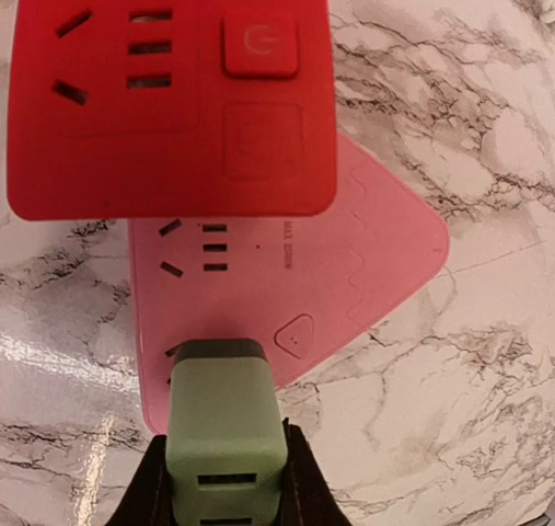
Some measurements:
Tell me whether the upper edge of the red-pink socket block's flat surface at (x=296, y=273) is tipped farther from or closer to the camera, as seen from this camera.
closer
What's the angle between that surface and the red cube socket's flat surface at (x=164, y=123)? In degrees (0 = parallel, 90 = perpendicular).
3 degrees
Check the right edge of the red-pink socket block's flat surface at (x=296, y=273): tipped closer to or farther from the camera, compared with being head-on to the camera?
farther
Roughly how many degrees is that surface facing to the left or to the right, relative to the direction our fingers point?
1 degree left
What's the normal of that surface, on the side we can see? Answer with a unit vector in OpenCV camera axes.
[0.16, 0.14, -0.98]
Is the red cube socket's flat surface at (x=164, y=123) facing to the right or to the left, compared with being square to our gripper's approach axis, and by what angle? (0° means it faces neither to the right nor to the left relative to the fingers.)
0 degrees
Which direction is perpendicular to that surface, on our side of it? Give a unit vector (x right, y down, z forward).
[0.17, 0.19, -0.97]
